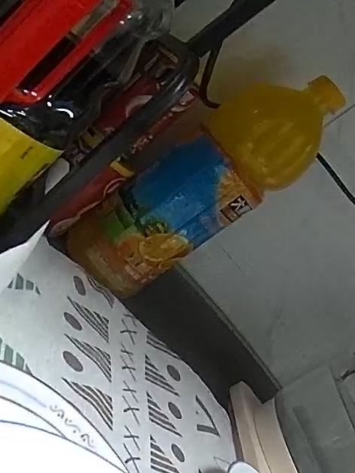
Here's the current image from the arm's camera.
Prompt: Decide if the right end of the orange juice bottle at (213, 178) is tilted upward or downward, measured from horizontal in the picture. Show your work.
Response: Ends: right (337, 87); left (88, 276)
Result: Up.

